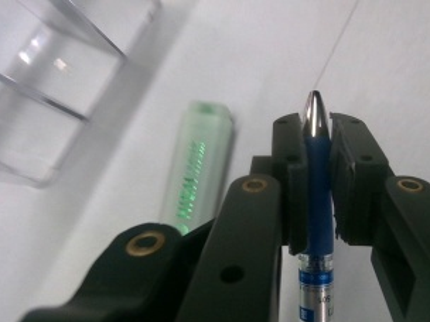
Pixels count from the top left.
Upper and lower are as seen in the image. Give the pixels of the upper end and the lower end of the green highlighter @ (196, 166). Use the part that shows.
(210, 101) and (182, 233)
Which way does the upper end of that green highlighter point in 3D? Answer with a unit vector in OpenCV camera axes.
(0.20, -0.97, 0.12)
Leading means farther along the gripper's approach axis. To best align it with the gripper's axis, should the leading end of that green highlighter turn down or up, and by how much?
turn it 65° down
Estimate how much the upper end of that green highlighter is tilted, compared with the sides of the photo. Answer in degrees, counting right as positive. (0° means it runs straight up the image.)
12
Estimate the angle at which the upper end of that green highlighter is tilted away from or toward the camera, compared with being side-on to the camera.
5° away
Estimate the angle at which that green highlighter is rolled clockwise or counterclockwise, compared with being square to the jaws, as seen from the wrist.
11° clockwise
